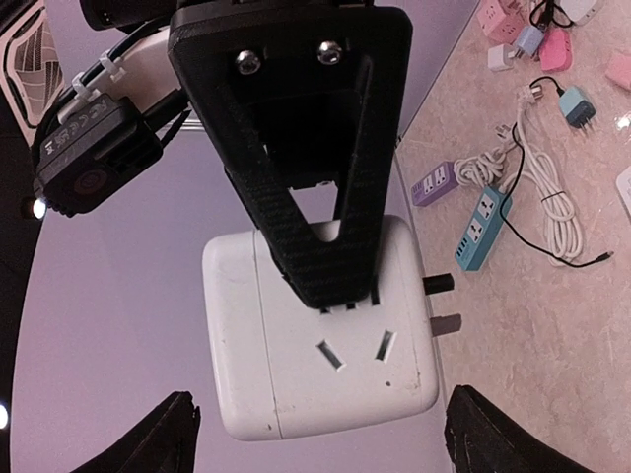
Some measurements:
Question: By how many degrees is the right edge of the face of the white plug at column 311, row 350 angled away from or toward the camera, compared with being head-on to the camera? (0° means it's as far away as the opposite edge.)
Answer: 1 degree away

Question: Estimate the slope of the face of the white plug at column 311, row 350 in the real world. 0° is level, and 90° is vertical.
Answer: 79 degrees

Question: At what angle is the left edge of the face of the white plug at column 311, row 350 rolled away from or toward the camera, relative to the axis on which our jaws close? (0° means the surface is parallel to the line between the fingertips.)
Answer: 2 degrees toward

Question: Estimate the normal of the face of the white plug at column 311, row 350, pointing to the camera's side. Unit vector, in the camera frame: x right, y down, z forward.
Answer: [0.03, -0.26, -0.97]

